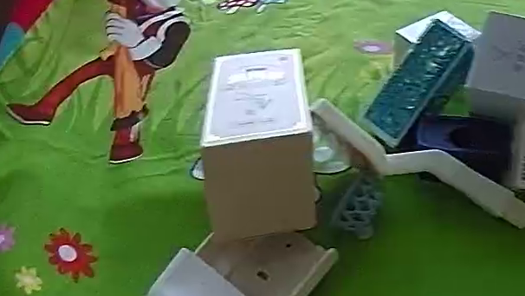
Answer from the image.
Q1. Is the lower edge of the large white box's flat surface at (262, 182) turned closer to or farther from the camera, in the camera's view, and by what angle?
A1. 33° farther from the camera

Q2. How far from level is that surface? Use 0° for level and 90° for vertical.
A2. 78°

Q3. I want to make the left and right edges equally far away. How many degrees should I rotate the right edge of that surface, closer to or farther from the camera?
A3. turn it 4° closer to the camera

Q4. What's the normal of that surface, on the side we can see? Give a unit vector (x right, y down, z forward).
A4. x=0.05, y=0.49, z=-0.87

